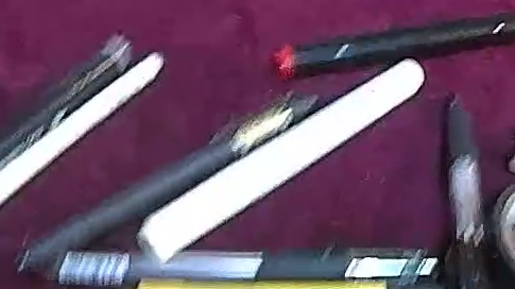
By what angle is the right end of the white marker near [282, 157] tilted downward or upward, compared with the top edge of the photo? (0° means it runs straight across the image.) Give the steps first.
Ends: right [421, 67]; left [143, 248]
Result: Up by 33°.
